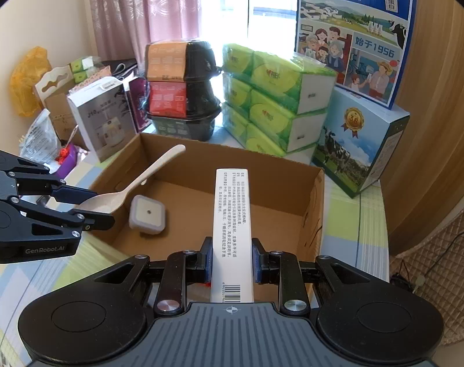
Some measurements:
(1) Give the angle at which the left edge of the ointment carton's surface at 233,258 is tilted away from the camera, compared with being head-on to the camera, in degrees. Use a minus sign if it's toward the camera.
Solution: 0
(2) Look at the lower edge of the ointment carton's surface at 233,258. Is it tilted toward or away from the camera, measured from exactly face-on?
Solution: Toward.
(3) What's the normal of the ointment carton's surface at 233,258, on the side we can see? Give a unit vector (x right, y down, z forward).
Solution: [-0.01, -0.57, -0.82]
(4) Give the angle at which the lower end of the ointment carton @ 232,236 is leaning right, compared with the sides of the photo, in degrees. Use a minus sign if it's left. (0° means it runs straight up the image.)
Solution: 0
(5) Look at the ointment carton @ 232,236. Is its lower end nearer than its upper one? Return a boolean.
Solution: True
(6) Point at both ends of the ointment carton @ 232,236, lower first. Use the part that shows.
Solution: 232,302 and 232,168
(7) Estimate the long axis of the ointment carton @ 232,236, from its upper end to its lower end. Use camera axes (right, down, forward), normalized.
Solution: [0.00, 0.81, -0.58]
